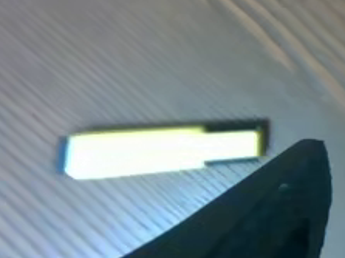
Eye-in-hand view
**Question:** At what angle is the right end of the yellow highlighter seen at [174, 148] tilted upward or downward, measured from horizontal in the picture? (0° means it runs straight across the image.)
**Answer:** Up by 5°

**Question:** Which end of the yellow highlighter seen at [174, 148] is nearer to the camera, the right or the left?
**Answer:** Right

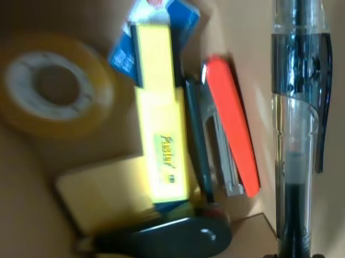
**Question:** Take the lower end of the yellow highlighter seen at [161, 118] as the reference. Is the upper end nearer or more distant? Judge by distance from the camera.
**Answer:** Nearer

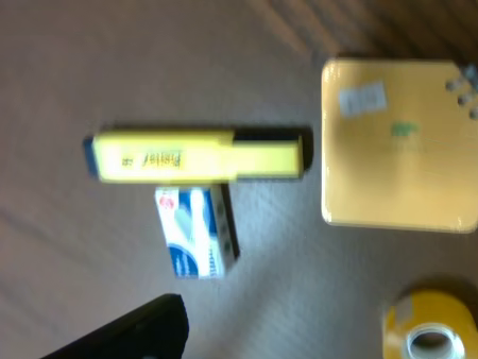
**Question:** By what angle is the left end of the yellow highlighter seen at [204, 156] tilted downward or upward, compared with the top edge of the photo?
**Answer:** 0°

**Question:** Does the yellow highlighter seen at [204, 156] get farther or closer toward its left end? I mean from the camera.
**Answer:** Farther

